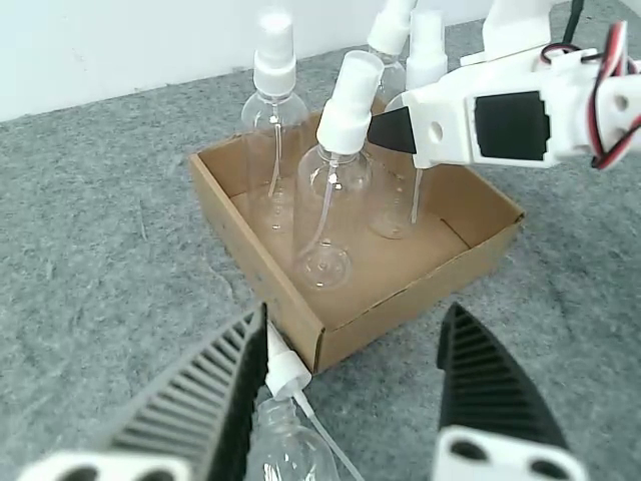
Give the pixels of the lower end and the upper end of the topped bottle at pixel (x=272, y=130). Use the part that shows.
(x=266, y=239) and (x=278, y=8)
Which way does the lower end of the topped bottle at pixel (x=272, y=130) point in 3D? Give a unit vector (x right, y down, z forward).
(-0.13, 0.58, 0.81)
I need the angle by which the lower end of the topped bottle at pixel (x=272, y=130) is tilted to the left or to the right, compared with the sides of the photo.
left by 3 degrees
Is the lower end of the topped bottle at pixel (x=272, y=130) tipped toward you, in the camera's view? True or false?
false
